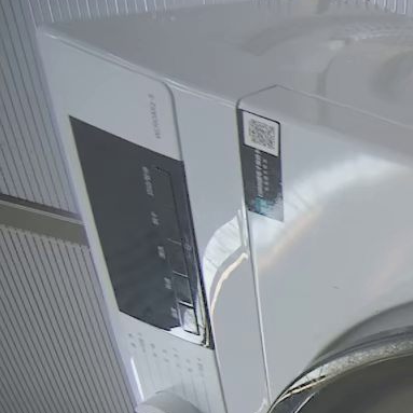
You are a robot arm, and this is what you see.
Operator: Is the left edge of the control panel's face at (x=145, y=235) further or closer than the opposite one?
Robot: Further
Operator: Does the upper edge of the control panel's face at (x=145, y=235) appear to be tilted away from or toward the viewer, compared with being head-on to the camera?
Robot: Toward
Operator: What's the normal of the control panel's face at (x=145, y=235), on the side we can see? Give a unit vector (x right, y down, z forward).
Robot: (-0.63, 0.36, -0.69)
